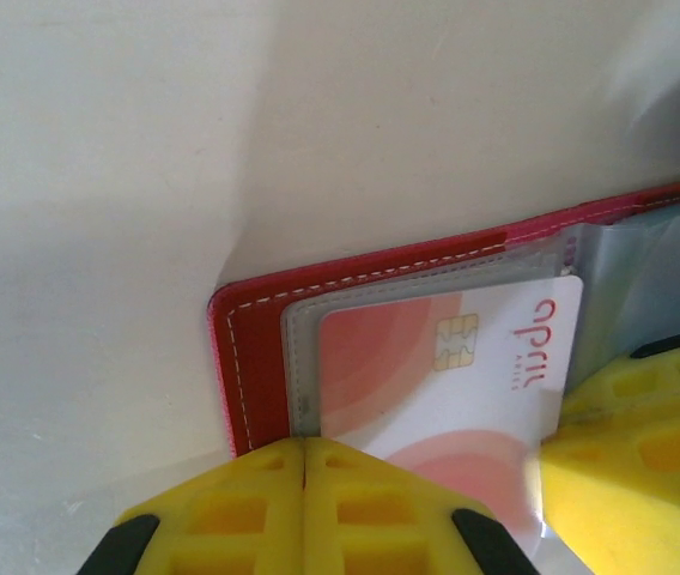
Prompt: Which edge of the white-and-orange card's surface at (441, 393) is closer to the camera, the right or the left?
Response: Left.

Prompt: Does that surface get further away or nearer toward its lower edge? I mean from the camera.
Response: Further away.

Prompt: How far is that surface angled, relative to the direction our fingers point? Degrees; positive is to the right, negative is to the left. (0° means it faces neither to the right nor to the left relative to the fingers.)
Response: 17

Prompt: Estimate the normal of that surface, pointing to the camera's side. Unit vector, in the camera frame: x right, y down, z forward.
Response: [0.36, 0.35, -0.86]

